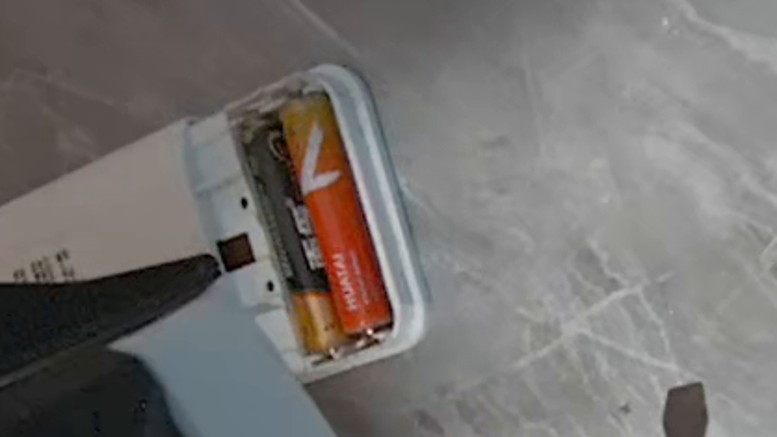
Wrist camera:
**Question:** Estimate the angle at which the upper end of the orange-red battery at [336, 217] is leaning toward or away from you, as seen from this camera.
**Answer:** 16° away.

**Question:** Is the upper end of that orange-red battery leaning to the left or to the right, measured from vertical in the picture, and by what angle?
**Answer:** 17° left.

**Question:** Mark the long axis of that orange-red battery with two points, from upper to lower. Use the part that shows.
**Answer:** [300, 95] and [371, 333]

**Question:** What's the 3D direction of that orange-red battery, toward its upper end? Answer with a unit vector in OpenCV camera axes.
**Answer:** x=-0.27, y=-0.92, z=0.27

